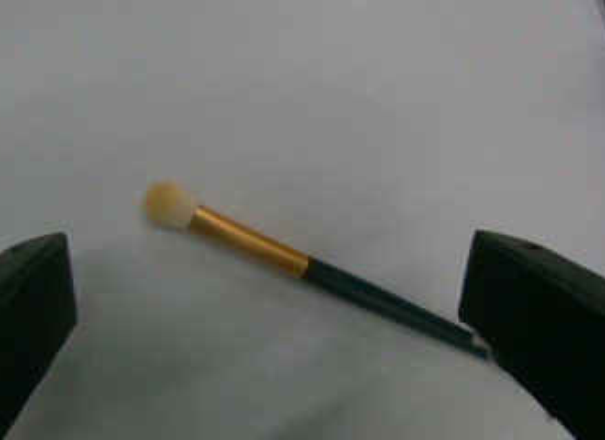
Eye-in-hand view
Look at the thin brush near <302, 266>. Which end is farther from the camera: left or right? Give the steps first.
Ends: right <489, 352>; left <147, 194>
Axis, left to right (right, down, forward): x=0.85, y=0.42, z=0.32
Result: right
